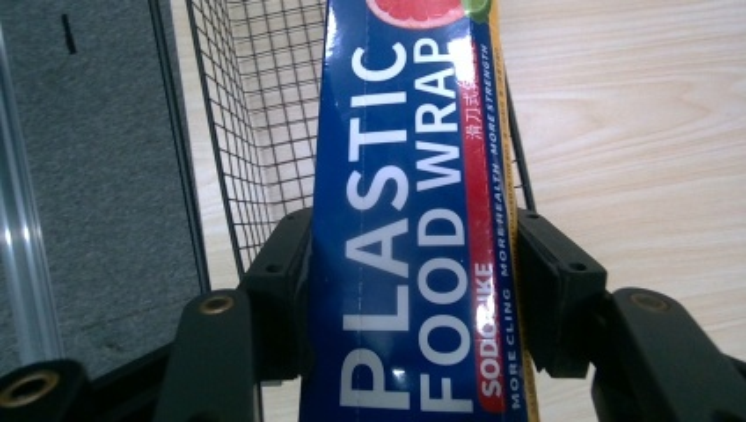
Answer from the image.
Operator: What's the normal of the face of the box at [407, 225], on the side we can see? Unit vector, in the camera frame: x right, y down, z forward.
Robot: [-0.12, -0.28, -0.95]
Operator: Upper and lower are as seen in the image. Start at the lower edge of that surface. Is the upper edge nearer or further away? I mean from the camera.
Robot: further away
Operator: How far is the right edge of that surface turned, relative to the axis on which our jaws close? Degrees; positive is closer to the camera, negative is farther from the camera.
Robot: 7
